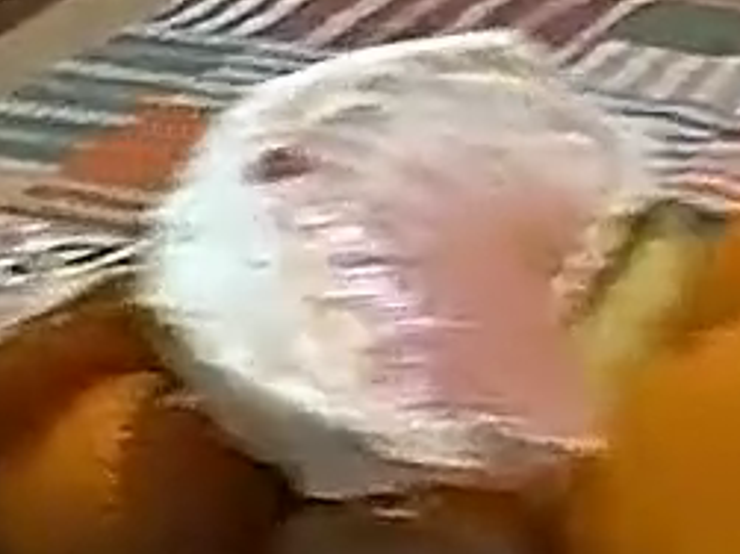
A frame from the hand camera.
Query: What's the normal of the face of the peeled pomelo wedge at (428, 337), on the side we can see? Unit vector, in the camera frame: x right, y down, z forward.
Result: (0.33, -0.81, -0.48)
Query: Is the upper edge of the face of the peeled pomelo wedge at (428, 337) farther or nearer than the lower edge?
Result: farther
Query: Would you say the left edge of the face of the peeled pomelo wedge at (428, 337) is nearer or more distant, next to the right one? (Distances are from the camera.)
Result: nearer
